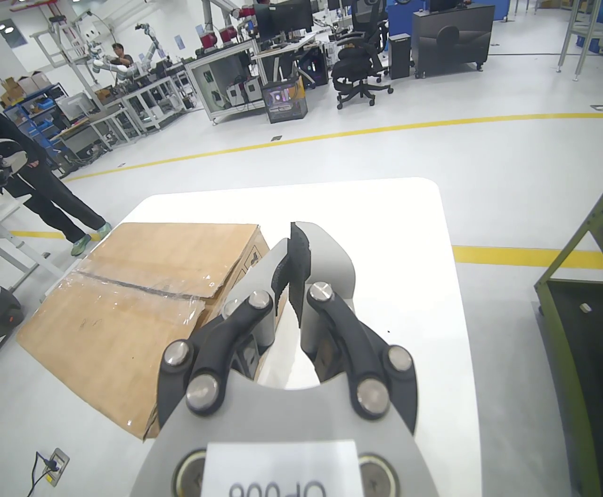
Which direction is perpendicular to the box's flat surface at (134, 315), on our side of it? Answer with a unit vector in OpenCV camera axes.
[-0.21, -0.65, -0.73]
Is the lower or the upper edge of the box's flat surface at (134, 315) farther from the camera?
The upper edge.
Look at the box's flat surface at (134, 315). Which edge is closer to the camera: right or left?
The right edge.
